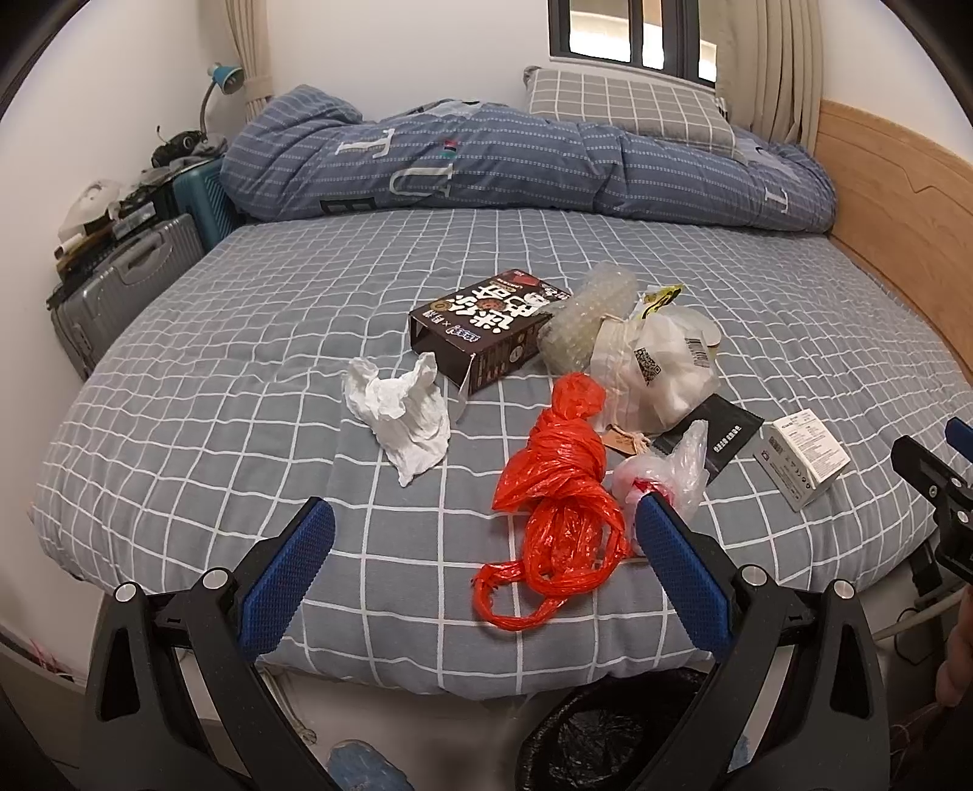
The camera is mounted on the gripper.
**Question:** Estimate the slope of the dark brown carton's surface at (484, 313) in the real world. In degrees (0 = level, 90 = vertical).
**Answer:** 4 deg

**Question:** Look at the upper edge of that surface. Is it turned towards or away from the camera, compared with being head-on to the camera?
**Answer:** Away from the camera

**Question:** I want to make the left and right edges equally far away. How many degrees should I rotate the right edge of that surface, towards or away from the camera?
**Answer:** Turn it towards the camera by 3 deg

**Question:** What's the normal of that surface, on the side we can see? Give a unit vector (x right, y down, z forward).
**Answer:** x=0.03, y=-0.71, z=-0.71

